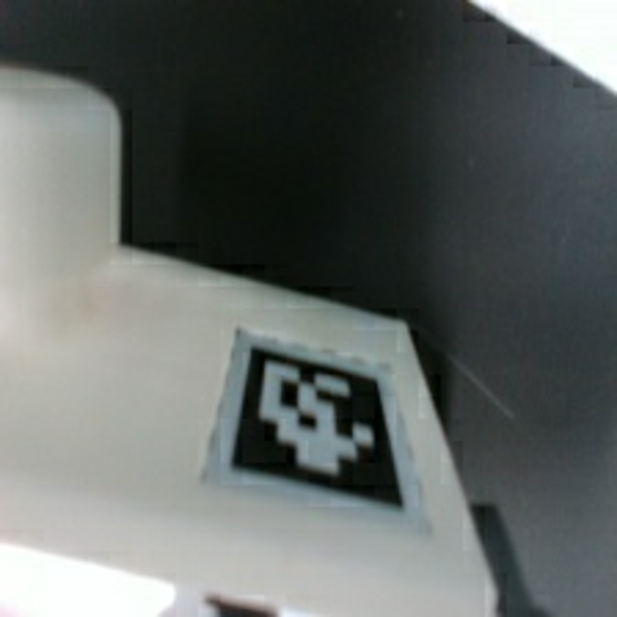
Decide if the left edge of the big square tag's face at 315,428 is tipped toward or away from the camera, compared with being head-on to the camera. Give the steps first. Normal (right, down, forward): x=0.16, y=-0.92, z=-0.35
Result: Toward.
